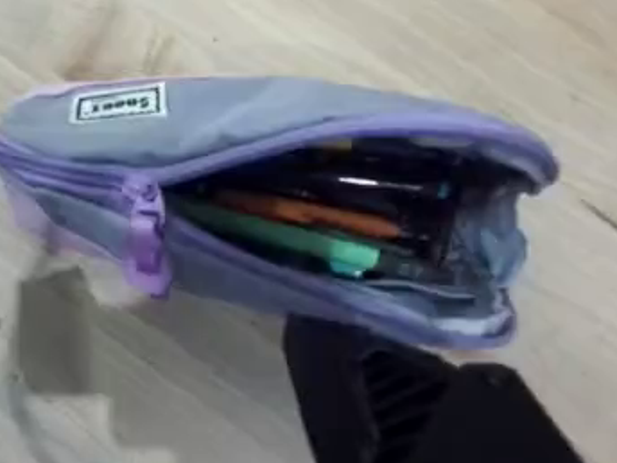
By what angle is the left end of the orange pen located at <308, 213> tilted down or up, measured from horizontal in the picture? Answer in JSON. {"direction": "up", "degrees": 10}
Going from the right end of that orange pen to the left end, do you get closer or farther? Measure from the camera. closer
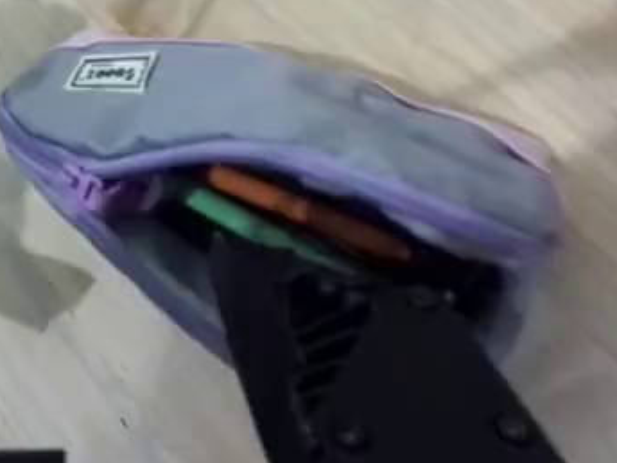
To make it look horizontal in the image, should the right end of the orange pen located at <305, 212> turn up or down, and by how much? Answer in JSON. {"turn": "up", "degrees": 23}
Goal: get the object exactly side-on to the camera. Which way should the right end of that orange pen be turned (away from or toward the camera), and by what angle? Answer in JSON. {"turn": "toward", "degrees": 2}
